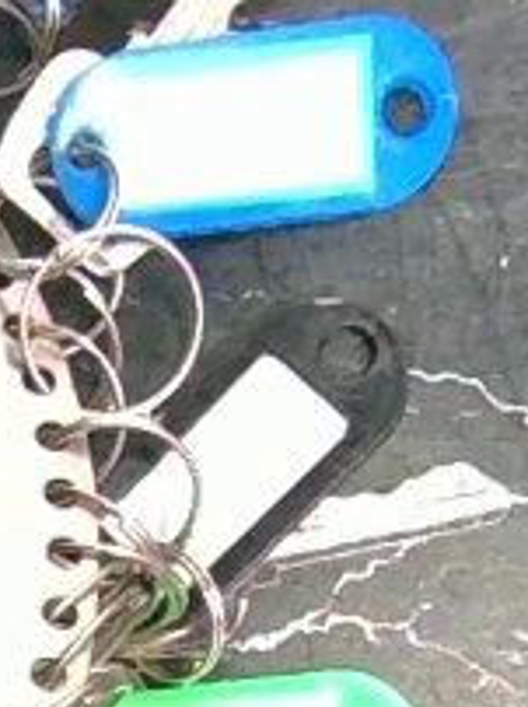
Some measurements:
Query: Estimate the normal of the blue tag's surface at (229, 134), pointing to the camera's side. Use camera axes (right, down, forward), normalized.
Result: [0.04, -0.19, -0.98]
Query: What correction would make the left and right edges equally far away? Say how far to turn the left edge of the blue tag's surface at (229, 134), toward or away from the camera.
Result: turn it away from the camera by 1 degree
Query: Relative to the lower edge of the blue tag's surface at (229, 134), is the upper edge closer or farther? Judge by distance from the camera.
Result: farther
